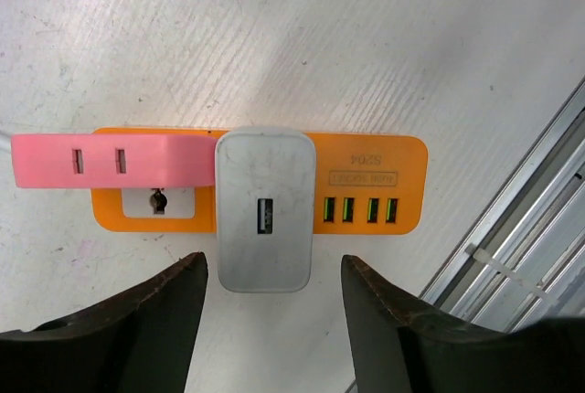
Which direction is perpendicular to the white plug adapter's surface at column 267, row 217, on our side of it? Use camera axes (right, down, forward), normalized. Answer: (0.07, 0.19, -0.98)
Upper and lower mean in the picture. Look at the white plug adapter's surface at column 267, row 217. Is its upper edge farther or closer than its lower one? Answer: Closer.
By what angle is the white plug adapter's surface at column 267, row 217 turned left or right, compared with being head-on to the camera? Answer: 0°.
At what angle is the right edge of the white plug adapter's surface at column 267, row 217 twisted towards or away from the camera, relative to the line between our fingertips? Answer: 3° away from the camera.
